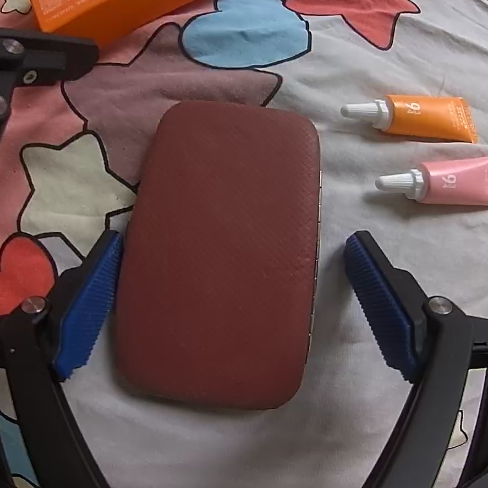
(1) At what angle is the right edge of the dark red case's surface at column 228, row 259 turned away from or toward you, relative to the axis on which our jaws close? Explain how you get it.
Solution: Normal (right, down, forward): (0.02, -0.14, -0.99)
Line between the fingertips: (1.00, 0.00, 0.03)
Result: 0 degrees
